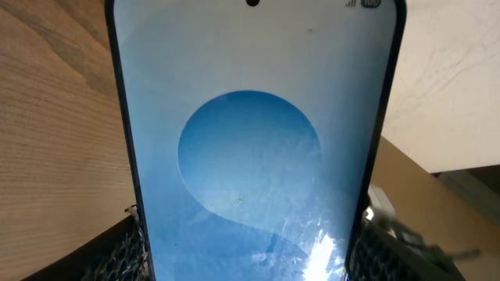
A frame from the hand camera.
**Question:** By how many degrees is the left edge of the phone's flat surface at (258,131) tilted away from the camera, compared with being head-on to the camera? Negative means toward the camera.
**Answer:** 1

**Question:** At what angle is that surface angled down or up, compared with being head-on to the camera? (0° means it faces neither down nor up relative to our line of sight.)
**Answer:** down by 17 degrees

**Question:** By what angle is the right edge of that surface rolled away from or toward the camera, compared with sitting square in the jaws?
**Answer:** toward by 2 degrees

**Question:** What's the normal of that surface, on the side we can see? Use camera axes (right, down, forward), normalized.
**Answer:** [-0.05, 0.32, -0.94]

